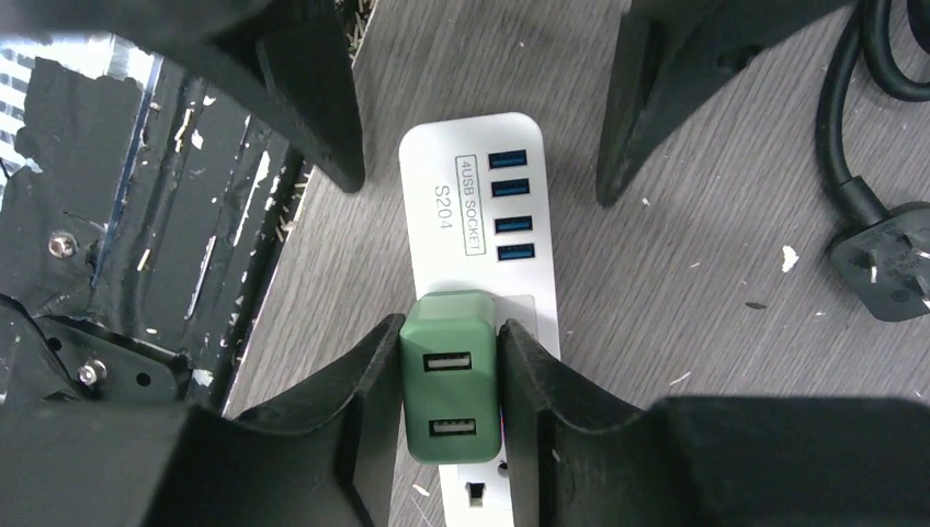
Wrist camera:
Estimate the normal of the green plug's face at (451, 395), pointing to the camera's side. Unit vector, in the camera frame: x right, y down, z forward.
(-0.01, 0.07, -1.00)
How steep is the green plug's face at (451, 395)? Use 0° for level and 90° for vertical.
5 deg.
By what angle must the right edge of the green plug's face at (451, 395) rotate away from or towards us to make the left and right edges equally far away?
Turn it 2 deg away from us.
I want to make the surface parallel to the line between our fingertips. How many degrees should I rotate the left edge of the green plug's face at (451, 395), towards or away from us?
Turn it 2 deg towards us.
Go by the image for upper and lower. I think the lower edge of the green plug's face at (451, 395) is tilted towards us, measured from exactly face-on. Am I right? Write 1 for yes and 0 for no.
0
